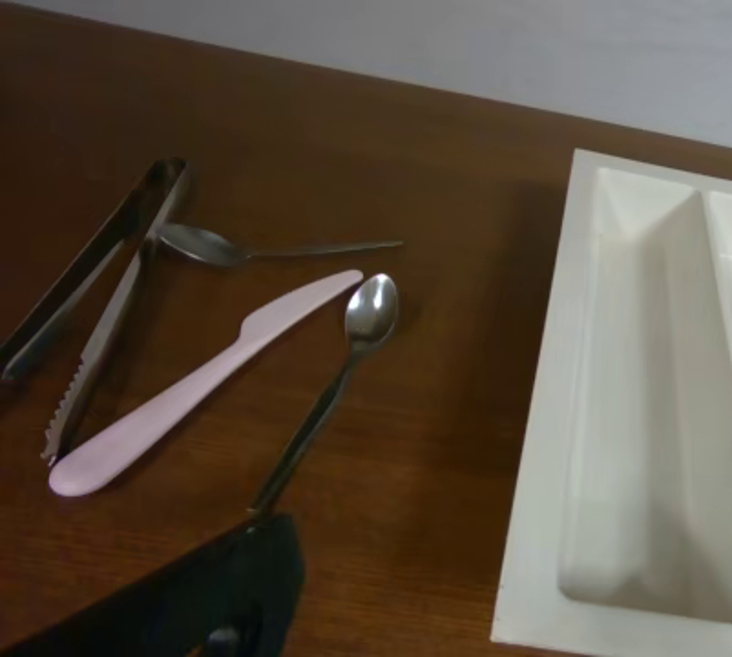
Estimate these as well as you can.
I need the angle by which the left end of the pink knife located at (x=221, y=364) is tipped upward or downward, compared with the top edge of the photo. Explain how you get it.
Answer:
Ends: left (x=59, y=495); right (x=349, y=260)
Result: Down by 39 deg.
